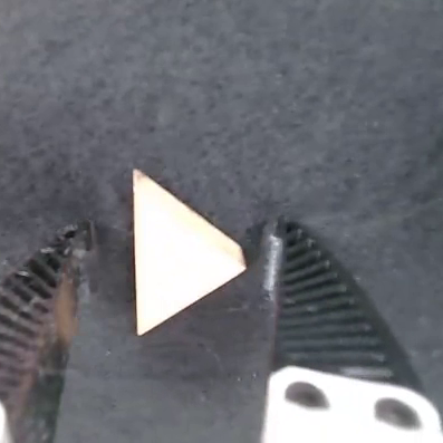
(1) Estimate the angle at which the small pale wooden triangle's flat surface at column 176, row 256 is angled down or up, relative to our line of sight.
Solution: Down by 39 degrees
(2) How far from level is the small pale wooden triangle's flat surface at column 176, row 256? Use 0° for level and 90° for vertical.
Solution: 1 degree
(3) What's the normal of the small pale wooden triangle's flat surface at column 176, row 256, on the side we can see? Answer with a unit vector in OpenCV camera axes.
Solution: (0.03, 0.58, -0.82)
